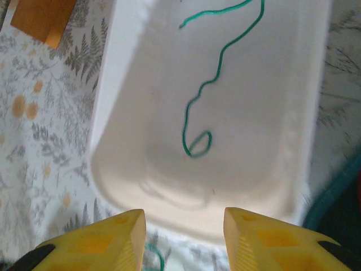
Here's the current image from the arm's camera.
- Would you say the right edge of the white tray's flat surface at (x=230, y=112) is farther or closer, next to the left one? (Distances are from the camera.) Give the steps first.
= Normal (right, down, forward): [-0.45, -0.10, -0.89]
Result: closer
